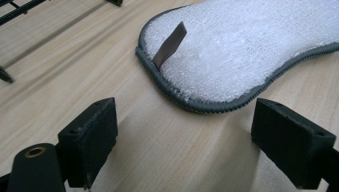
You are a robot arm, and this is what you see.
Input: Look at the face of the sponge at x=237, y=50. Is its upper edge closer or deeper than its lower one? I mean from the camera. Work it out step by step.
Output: Normal (right, down, forward): x=-0.04, y=-0.47, z=-0.88
Result: deeper
